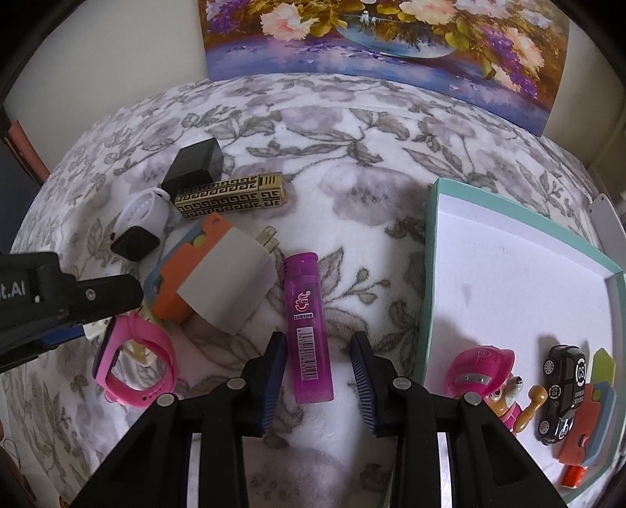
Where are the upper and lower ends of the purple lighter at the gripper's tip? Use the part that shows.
(298, 253) and (316, 402)
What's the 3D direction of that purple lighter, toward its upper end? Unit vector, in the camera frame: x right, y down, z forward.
x=-0.11, y=-0.88, z=0.45
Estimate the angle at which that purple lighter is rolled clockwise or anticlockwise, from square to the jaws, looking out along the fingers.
9 degrees anticlockwise
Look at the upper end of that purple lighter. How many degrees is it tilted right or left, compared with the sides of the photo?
7 degrees left
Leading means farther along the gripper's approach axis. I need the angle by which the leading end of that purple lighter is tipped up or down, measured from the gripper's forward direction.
53 degrees up
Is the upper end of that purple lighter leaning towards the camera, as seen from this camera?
Nope
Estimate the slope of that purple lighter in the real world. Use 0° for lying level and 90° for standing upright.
1 degree
